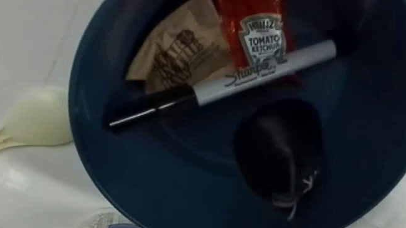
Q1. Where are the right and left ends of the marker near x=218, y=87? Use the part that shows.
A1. x=336, y=49 and x=104, y=124

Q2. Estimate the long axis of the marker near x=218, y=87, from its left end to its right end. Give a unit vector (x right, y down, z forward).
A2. (0.93, -0.31, 0.18)

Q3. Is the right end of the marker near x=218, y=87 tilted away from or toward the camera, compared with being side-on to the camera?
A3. Away.

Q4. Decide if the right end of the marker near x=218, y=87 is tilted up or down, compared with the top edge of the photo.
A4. Up.

